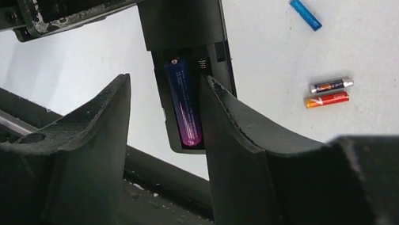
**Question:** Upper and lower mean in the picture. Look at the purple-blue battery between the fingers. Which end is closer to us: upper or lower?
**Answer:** The upper end.

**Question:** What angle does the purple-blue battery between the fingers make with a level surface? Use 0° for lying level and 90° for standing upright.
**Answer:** 18°.

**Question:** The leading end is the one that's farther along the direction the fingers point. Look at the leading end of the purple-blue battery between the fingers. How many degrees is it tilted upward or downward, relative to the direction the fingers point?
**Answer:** 48° upward.

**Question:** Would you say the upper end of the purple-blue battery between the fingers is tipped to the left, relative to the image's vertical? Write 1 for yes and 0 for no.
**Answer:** 1

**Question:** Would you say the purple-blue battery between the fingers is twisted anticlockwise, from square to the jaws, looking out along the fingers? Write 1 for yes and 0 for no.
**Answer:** 1

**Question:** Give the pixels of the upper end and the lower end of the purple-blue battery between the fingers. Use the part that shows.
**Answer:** (175, 60) and (194, 146)

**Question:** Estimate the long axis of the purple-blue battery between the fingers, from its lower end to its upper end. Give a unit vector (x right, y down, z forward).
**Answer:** (-0.19, -0.91, -0.37)

